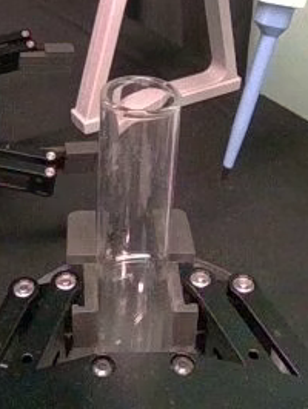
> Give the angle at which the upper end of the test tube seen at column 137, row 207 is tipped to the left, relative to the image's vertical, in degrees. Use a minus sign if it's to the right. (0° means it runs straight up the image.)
-3
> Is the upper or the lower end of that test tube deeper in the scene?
lower
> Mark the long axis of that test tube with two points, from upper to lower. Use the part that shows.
column 143, row 76 and column 130, row 353
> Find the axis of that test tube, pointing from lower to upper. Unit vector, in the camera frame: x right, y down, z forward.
(0.06, -0.84, -0.53)
